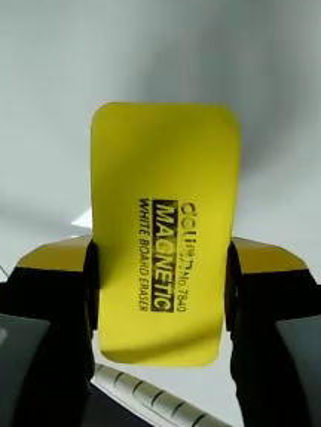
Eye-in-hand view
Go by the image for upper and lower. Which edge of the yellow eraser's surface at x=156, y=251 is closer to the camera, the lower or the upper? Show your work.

Normal (right, down, forward): [-0.04, 0.30, -0.95]
Result: upper

